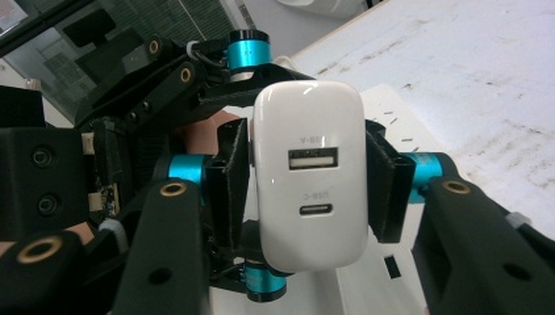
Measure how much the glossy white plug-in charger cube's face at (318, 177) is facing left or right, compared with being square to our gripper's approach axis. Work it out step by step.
Normal (right, down, forward): (0.12, 0.08, -0.99)
Fingers: (-0.01, -0.31, 0.95)
Result: right by 6°
